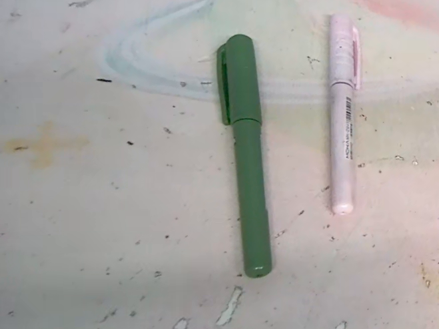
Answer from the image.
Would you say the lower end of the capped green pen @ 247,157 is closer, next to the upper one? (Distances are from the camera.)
yes
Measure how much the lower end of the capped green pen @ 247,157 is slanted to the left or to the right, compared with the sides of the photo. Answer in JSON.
{"direction": "right", "degrees": 6}
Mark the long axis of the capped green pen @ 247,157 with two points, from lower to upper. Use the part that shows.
259,277 and 234,34
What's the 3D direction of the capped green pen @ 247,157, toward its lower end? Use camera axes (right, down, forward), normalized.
[0.05, 0.83, -0.55]
